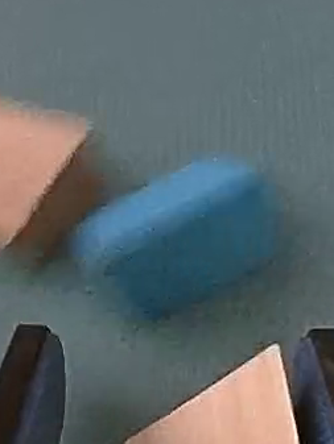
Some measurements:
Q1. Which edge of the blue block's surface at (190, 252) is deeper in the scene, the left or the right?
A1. the right edge

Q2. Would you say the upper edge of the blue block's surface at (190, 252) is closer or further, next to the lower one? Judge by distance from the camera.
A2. closer

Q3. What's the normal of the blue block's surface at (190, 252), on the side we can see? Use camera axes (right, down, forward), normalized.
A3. [0.41, 0.64, -0.66]

